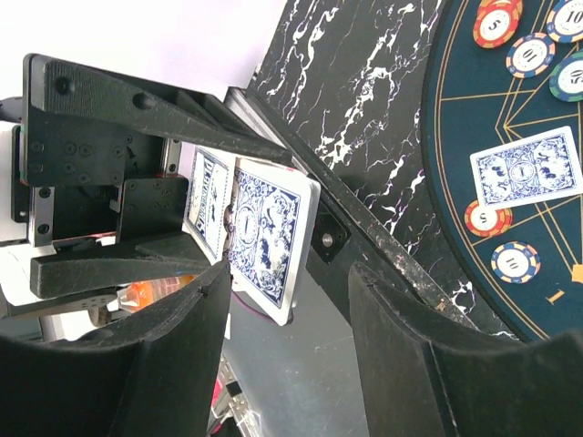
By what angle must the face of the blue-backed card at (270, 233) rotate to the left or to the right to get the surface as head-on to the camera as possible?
turn it to the right by 55 degrees

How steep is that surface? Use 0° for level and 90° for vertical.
3 degrees

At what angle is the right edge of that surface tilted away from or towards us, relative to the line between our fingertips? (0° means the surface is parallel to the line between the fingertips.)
towards us by 51 degrees

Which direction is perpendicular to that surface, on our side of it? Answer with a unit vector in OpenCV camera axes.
x=-0.78, y=0.04, z=-0.62

